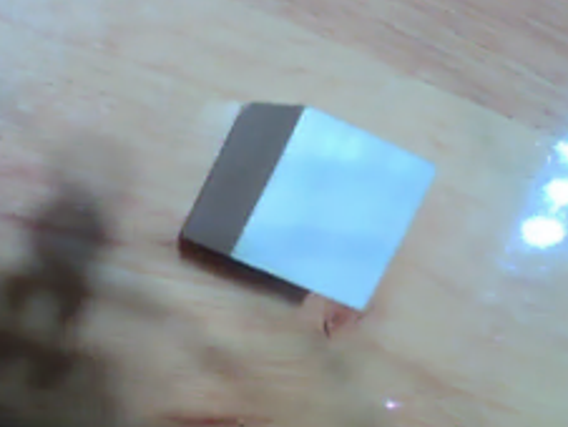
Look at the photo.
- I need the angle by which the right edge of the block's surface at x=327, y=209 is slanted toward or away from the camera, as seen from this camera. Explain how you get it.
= Normal (right, down, forward): x=0.40, y=0.14, z=-0.91
Result: 25 degrees away
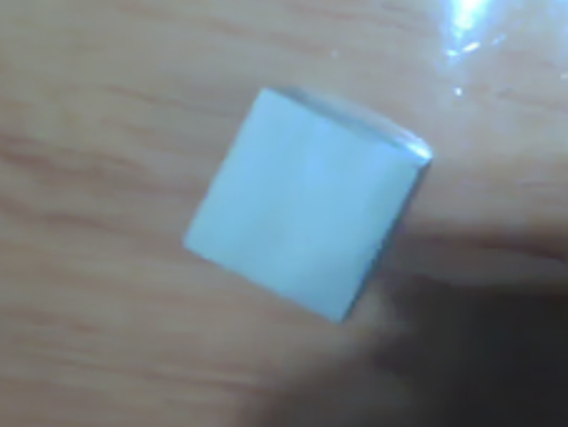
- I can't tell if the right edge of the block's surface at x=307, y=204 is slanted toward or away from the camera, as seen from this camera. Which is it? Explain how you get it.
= Normal (right, down, forward): x=-0.18, y=0.09, z=-0.98
Result: toward
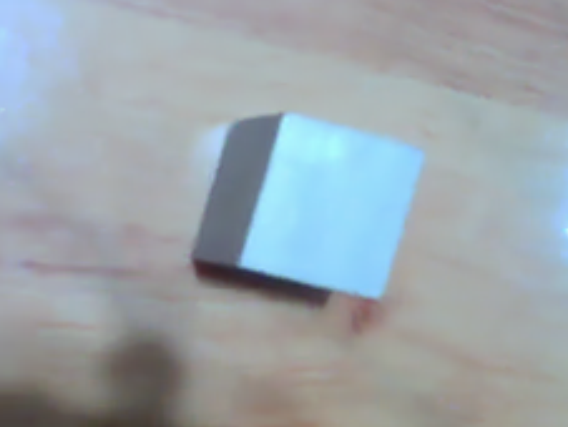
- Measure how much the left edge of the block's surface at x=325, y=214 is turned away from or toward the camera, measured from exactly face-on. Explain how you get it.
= Normal (right, down, forward): x=0.37, y=0.03, z=-0.93
Result: 24 degrees toward
